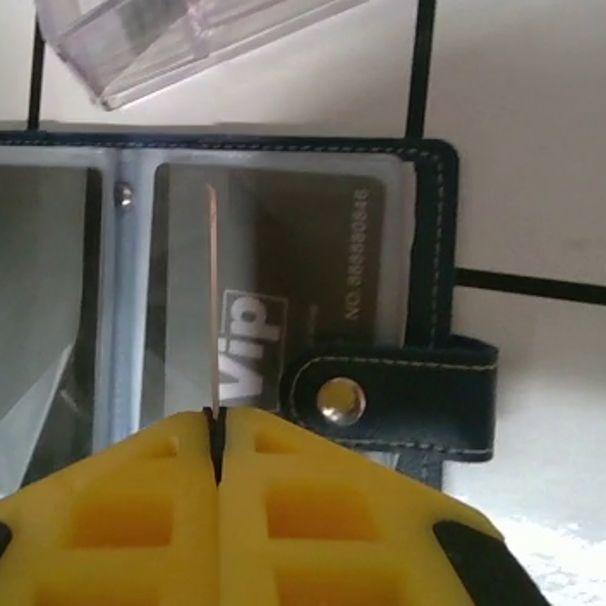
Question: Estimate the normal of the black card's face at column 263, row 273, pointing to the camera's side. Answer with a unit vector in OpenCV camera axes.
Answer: x=-0.30, y=0.11, z=-0.95

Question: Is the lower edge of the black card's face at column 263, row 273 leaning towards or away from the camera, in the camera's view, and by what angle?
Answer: Away by 4°

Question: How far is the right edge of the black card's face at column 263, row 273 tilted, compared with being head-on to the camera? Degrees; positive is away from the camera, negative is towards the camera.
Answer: -21

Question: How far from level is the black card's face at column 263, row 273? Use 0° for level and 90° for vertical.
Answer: 4°

